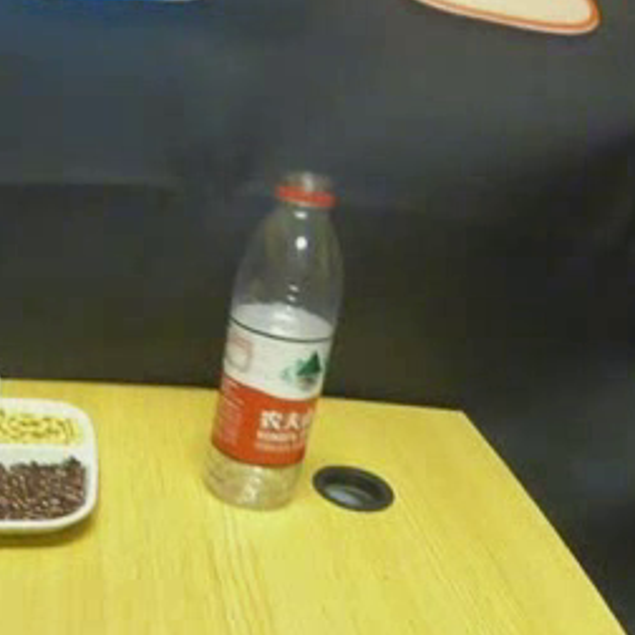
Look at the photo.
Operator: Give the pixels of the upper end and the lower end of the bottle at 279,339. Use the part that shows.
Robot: 307,171 and 244,505
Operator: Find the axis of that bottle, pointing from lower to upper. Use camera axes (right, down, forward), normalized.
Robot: (0.19, -0.98, -0.09)
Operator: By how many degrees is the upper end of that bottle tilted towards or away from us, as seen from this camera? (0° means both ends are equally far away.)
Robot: Towards us by 8 deg.
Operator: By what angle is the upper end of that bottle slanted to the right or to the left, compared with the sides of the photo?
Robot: To the right by 11 deg.
